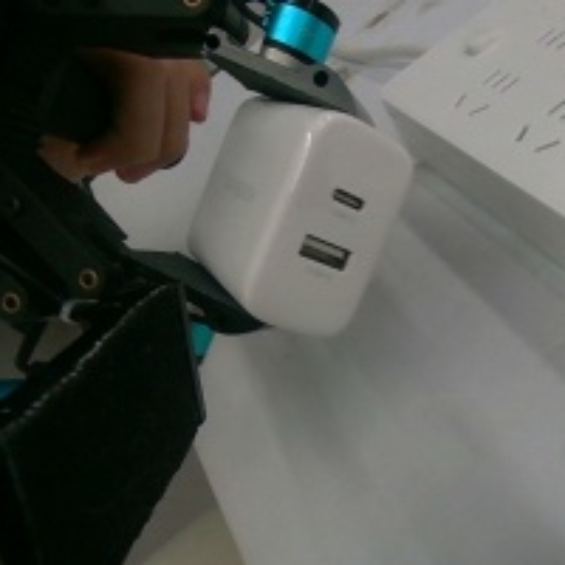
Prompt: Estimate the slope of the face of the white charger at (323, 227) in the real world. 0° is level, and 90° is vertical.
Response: 81 deg

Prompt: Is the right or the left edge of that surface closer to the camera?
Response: Left

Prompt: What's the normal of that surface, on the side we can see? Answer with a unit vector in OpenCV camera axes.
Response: x=0.24, y=0.27, z=-0.93

